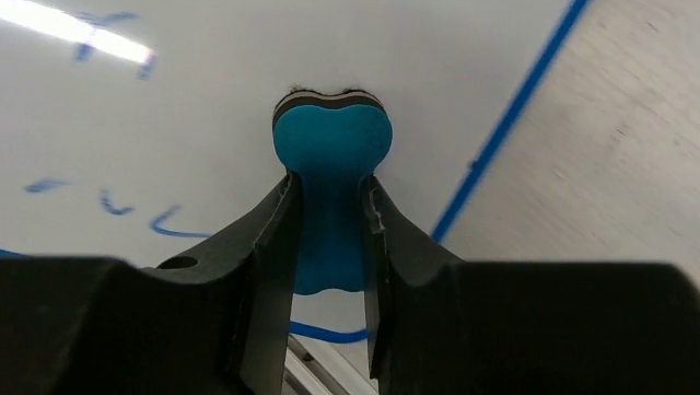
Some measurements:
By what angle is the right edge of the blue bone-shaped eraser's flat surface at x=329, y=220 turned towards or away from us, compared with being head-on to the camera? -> 6 degrees away from us
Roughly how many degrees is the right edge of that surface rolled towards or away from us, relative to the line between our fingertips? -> 7 degrees away from us
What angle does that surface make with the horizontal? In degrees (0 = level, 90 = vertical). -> 35 degrees
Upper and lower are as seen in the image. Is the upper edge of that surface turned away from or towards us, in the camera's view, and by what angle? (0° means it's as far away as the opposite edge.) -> 35 degrees towards us
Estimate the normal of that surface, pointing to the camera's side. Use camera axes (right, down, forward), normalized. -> (0.12, 0.53, -0.84)
